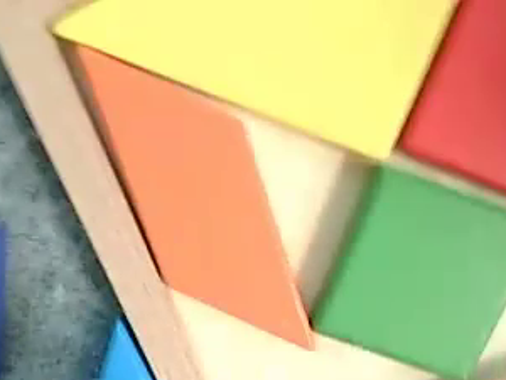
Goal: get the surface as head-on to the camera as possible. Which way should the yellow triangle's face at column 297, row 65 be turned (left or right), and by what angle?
Turn it left by 5°.
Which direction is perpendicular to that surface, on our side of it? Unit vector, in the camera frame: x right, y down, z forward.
[0.05, 0.07, -1.00]
